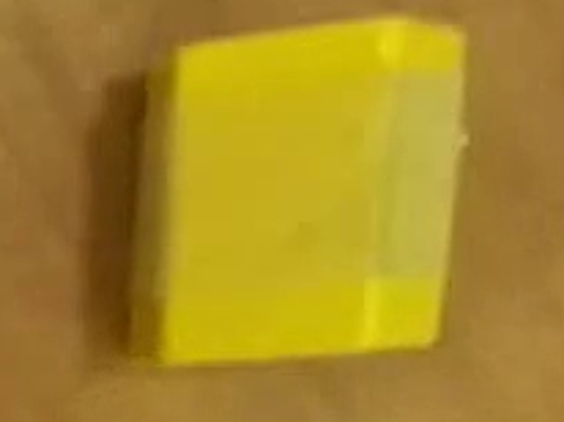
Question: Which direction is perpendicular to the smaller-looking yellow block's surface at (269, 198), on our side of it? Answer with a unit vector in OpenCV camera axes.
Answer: (-0.11, -0.09, -0.99)

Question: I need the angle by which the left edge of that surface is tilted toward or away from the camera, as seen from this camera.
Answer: 7 degrees away

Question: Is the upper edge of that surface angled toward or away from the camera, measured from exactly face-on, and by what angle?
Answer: 6 degrees away

